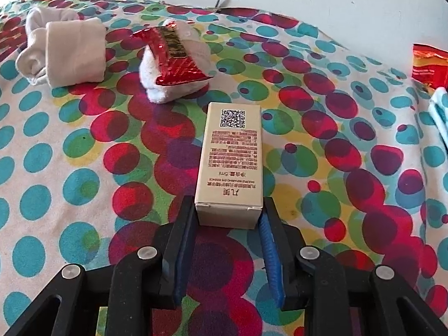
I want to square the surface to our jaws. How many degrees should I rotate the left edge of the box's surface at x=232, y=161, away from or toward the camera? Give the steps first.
Normal (right, down, forward): x=-0.01, y=-0.51, z=-0.86
Line between the fingertips: x=1.00, y=0.00, z=-0.01
Result: 0°
